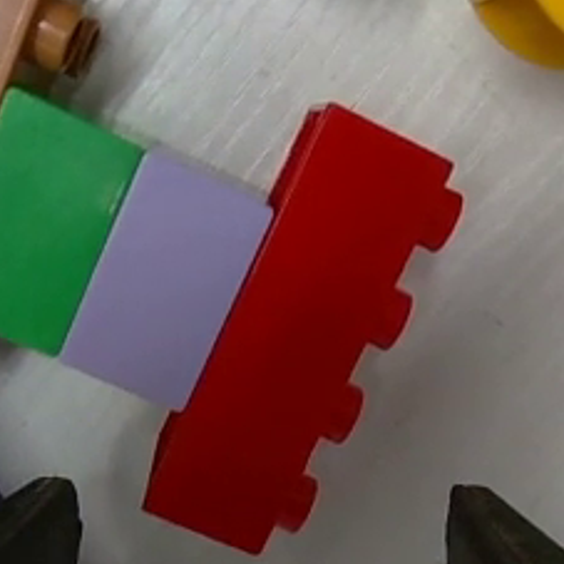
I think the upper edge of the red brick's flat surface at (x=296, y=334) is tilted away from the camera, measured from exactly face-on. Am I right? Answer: no
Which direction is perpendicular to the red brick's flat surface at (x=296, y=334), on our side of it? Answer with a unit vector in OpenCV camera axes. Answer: x=0.07, y=0.18, z=-0.98
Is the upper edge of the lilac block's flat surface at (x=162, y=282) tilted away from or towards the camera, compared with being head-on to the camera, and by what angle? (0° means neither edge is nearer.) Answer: 7 deg towards
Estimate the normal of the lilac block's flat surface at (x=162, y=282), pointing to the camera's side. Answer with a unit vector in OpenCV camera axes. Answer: x=0.05, y=0.11, z=-0.99
